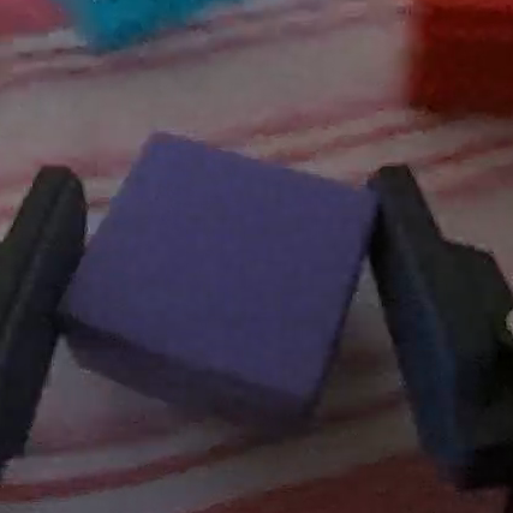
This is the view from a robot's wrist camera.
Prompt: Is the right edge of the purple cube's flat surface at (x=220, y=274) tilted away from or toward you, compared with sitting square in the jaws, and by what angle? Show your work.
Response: Normal (right, down, forward): x=0.01, y=-0.49, z=-0.87
Line between the fingertips: x=1.00, y=-0.01, z=0.06
Result: 2 deg toward me

